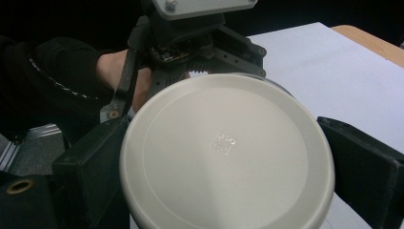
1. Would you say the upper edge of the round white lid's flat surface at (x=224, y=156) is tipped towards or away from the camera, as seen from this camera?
Away from the camera
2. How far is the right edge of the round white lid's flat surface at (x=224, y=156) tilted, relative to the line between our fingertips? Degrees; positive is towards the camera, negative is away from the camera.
0
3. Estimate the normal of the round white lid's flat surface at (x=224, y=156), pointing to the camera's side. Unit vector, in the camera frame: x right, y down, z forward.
x=0.01, y=-0.57, z=-0.82
